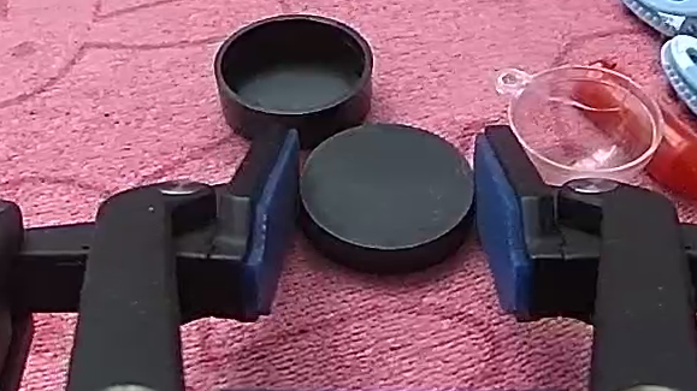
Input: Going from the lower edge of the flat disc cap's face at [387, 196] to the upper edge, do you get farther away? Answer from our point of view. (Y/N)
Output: Y
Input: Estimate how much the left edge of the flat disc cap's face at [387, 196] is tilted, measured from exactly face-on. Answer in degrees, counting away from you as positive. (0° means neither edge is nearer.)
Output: 1
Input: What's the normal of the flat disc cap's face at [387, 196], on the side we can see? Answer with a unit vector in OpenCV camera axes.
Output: x=-0.03, y=-0.65, z=-0.76
